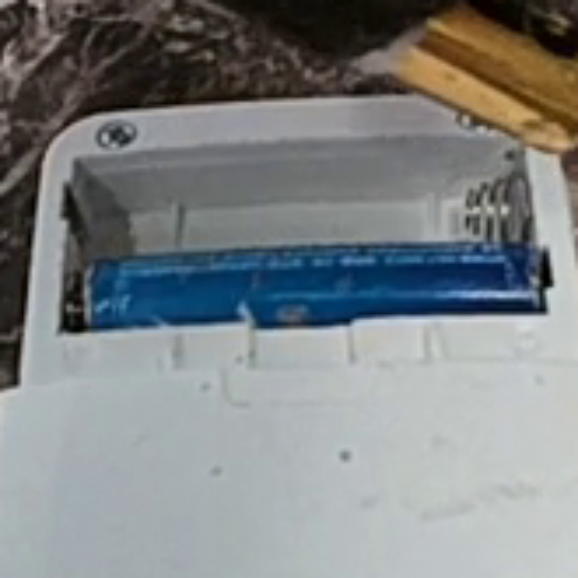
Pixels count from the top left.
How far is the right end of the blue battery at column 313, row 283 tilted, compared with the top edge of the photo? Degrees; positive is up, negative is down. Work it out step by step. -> Ends: right column 541, row 280; left column 85, row 297
Result: 2
